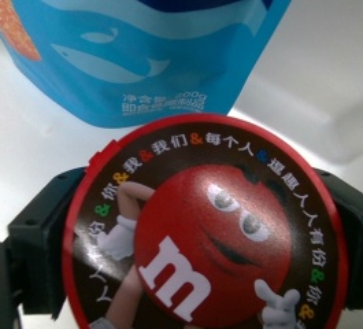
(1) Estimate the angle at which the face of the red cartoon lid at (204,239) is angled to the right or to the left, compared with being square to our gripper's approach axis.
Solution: 0 deg
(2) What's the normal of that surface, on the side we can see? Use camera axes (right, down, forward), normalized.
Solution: x=0.06, y=-0.21, z=-0.98
